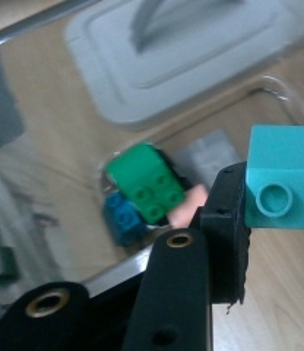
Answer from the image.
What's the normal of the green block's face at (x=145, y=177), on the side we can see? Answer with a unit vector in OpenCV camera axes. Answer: (-0.08, 0.00, -1.00)
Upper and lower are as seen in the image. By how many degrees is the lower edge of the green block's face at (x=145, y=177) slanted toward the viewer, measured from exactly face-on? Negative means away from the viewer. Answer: 0
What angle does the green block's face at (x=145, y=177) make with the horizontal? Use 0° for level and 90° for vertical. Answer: 26 deg
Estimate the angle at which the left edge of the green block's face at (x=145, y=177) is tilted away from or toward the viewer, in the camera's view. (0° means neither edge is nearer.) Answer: away from the viewer by 6 deg
